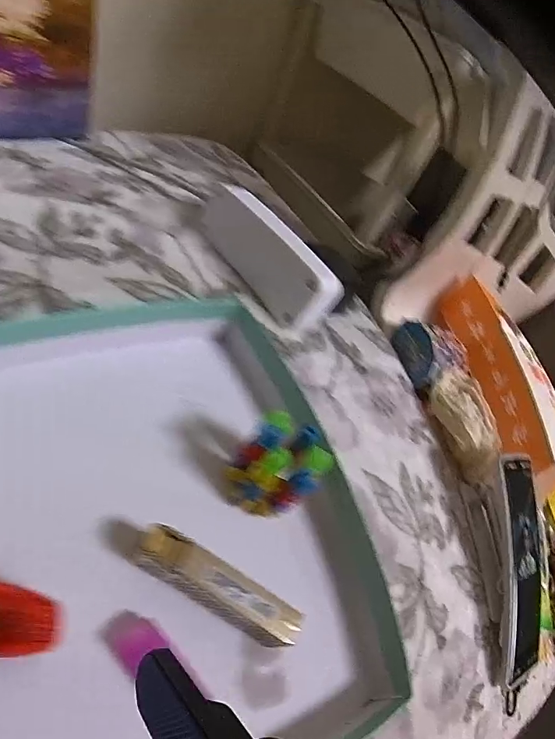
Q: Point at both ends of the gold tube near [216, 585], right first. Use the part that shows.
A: [297, 639] and [133, 533]
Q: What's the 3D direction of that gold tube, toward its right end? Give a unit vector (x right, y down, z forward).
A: x=0.85, y=0.50, z=0.15
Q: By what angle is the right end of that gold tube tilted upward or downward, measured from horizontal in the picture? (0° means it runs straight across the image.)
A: 33 degrees down
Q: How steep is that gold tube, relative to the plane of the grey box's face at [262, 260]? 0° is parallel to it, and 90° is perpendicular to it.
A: 35 degrees
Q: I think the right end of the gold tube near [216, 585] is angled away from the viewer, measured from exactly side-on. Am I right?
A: yes
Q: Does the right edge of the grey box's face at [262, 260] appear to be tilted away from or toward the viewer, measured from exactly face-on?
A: toward
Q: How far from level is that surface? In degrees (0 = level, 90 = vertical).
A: 83 degrees
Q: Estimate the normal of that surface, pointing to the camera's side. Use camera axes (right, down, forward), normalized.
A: x=-0.60, y=0.11, z=-0.79
